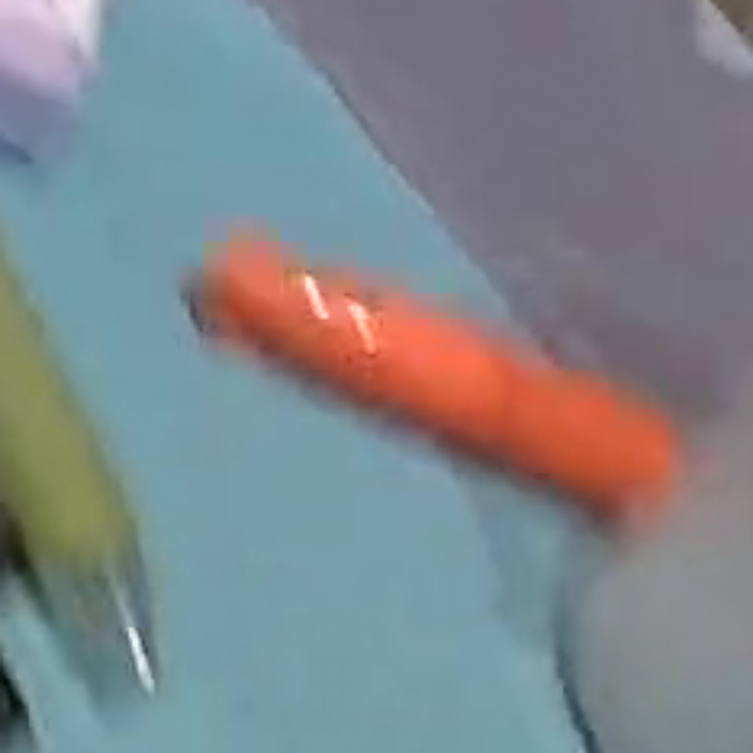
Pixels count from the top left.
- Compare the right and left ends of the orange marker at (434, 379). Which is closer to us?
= left
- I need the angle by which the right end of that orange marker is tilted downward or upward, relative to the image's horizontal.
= down by 24°
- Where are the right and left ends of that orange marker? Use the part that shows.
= (673, 491) and (188, 276)
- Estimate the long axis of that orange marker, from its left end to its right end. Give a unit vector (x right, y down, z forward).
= x=0.88, y=0.34, z=0.34
